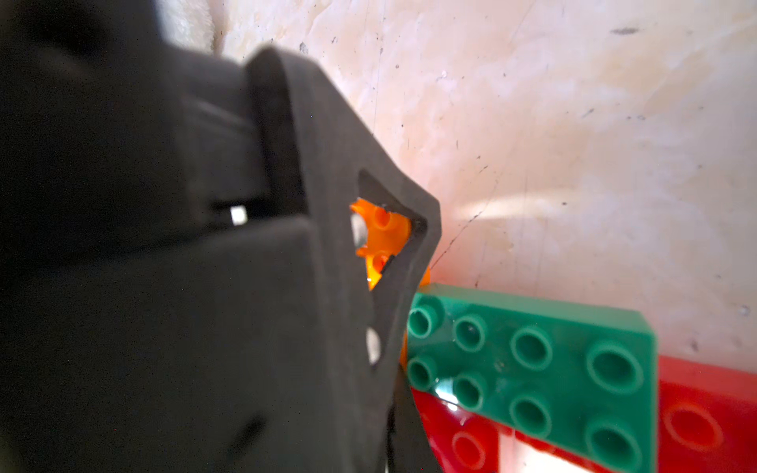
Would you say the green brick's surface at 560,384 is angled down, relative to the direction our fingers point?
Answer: no
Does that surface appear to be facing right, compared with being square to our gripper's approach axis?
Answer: no
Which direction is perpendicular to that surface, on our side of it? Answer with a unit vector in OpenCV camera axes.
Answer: x=-0.63, y=0.00, z=-0.78
